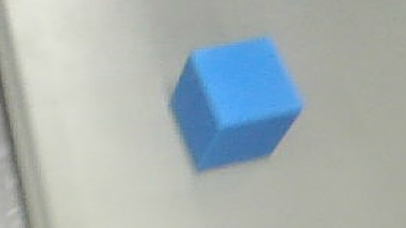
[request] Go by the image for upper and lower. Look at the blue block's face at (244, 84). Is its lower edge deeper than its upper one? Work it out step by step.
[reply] Normal (right, down, forward): [0.20, -0.61, -0.77]
Result: no
